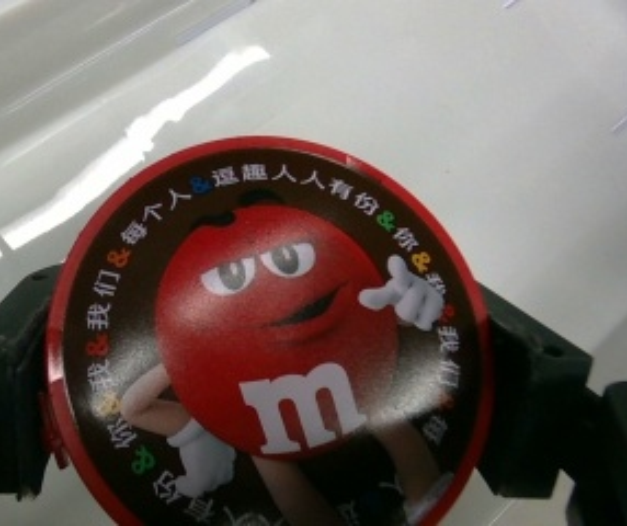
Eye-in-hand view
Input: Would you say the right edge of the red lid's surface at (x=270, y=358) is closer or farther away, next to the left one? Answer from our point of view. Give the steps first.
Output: Normal (right, down, forward): [0.30, -0.11, -0.95]
Result: Farther away.
